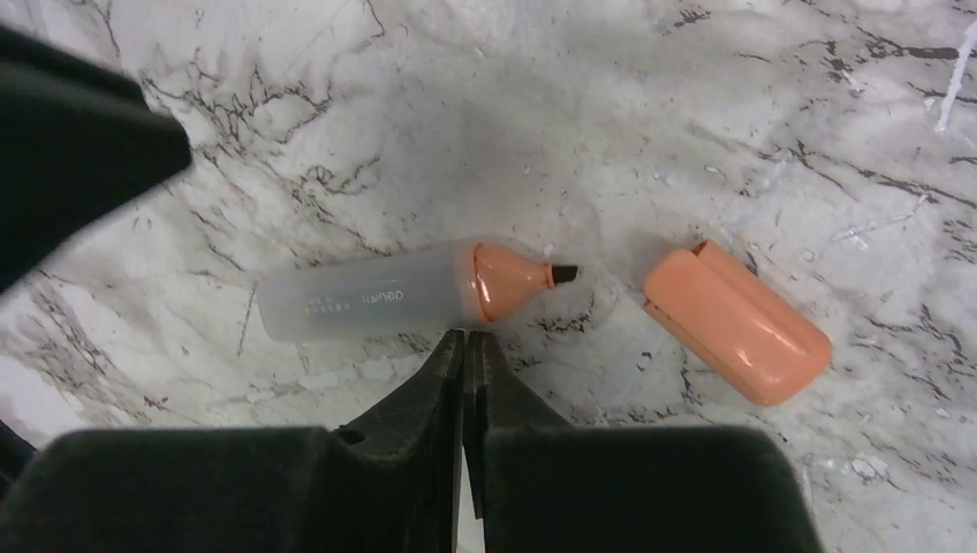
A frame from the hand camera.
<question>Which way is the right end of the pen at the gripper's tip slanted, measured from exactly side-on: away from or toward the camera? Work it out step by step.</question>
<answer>Ends: right (x=576, y=268); left (x=258, y=314)
Axis, left to right (right, down, forward): (0.94, -0.14, -0.32)
Result: Toward</answer>
